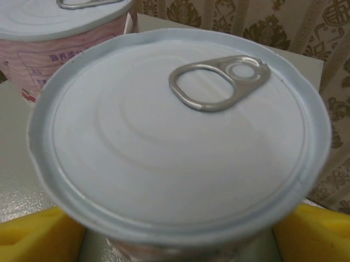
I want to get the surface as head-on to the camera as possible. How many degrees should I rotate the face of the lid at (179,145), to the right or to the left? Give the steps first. Normal (right, down, forward): (0.04, -0.58, -0.82)
Result: Turn it to the left by 4 degrees
